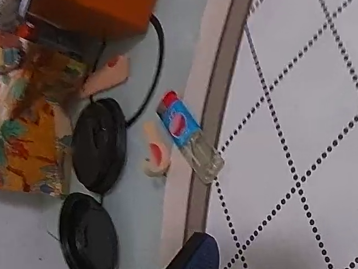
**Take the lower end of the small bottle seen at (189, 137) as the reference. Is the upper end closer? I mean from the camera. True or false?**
False

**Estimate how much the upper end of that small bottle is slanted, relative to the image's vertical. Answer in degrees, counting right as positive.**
-33

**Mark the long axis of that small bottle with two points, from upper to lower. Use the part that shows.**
(163, 95) and (217, 178)

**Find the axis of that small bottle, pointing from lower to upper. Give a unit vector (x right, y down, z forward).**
x=-0.49, y=-0.74, z=0.47

